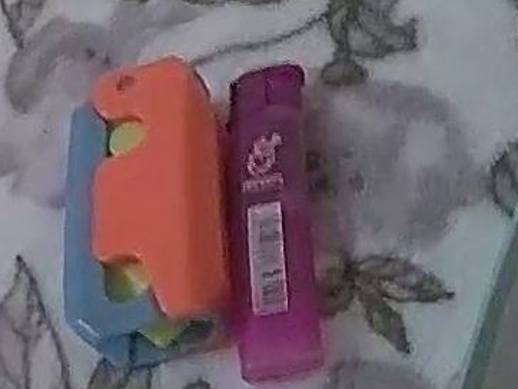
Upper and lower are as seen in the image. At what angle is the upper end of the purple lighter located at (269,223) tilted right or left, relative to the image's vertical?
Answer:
2° left.
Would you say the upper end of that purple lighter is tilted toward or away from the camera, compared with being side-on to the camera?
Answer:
Away.
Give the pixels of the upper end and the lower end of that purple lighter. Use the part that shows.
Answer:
(269,65) and (281,380)
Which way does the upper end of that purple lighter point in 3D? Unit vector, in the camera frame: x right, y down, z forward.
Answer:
[-0.03, -0.85, 0.53]
